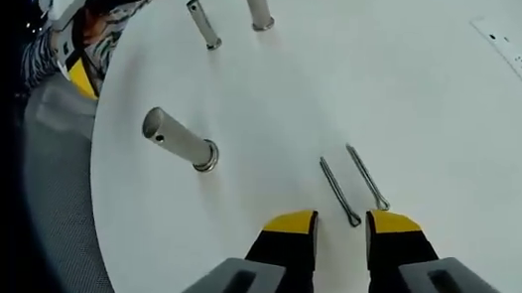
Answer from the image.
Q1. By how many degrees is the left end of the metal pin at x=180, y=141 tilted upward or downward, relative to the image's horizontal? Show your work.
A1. Ends: left x=145, y=117; right x=217, y=162
Result: Up by 32 deg

